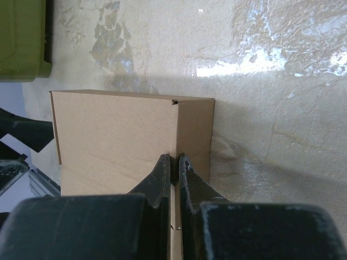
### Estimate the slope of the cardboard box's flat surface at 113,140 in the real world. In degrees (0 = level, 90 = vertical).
6°

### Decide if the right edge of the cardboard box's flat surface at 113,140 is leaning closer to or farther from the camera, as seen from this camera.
closer to the camera

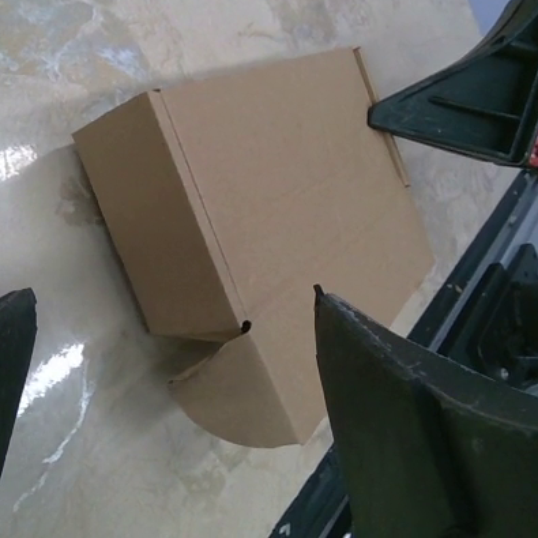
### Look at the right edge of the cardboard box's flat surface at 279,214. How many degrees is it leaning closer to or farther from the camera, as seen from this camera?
farther from the camera by 53°

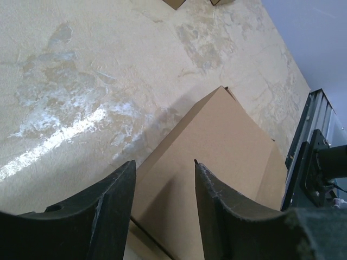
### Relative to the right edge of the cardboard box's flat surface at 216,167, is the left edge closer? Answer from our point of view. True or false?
true

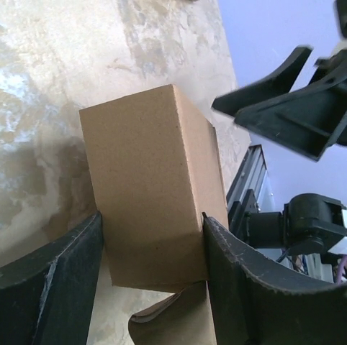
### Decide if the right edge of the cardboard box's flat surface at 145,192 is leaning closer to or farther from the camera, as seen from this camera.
closer to the camera

